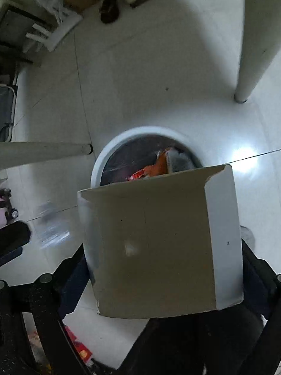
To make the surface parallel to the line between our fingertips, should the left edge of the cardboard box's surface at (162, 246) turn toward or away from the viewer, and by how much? turn it 4 degrees toward the viewer
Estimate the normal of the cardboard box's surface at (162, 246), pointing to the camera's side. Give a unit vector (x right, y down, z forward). [-0.20, -0.11, -0.97]
